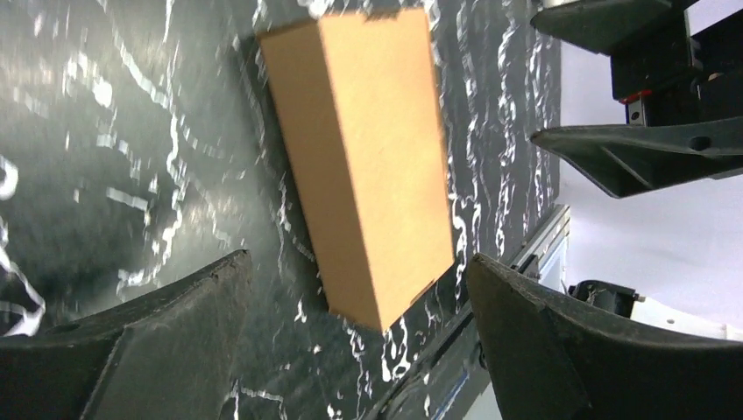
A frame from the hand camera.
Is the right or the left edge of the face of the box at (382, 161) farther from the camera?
right
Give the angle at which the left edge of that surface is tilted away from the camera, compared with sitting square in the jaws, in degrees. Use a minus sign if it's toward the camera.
-48
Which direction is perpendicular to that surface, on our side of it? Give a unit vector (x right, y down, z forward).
x=0.76, y=0.12, z=-0.64
